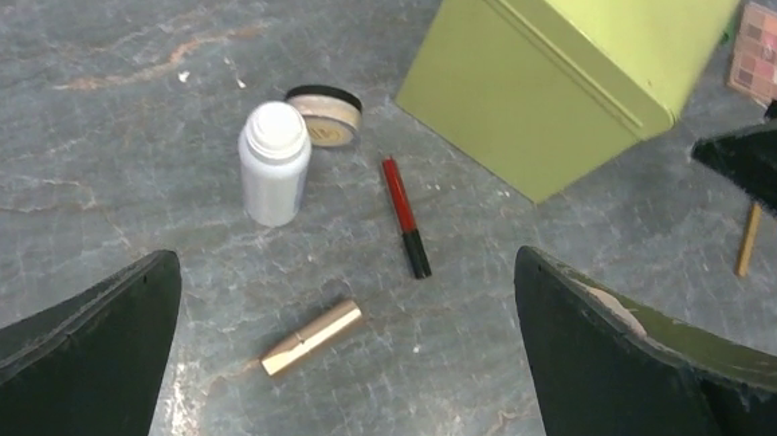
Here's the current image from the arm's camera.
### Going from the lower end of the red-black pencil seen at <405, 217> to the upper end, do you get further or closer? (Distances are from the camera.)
Further.

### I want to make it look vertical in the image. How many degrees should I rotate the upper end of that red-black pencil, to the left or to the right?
Turn it right by 17°.

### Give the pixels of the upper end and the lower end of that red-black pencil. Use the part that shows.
<386, 157> and <424, 278>

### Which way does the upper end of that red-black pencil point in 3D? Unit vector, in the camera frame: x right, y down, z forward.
x=-0.28, y=-0.94, z=0.18

